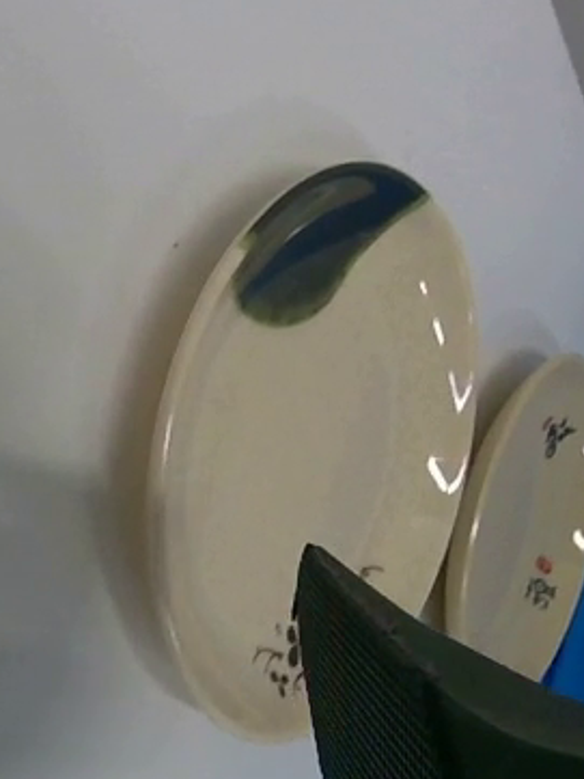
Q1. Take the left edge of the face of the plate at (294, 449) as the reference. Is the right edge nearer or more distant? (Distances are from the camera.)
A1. More distant

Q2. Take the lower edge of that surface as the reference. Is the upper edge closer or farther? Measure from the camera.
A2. Closer

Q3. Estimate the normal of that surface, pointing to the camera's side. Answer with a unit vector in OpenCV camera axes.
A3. (0.81, 0.13, -0.56)

